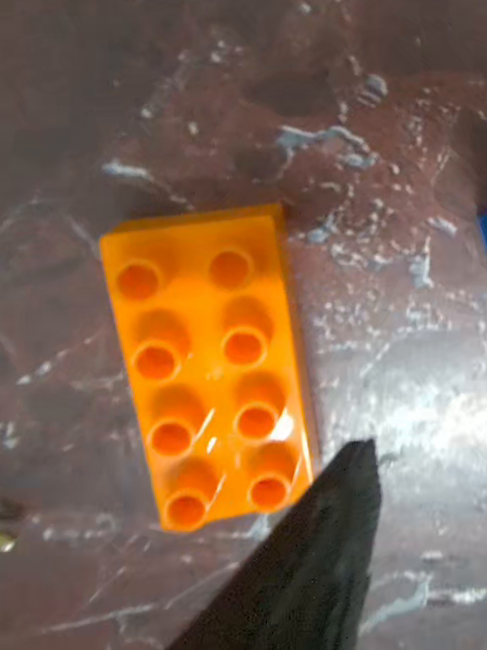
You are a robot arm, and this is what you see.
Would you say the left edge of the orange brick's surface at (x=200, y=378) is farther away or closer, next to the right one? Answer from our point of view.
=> Farther away.
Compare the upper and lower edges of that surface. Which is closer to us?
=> Upper.
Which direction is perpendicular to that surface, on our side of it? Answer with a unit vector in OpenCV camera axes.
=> (-0.22, 0.46, -0.86)
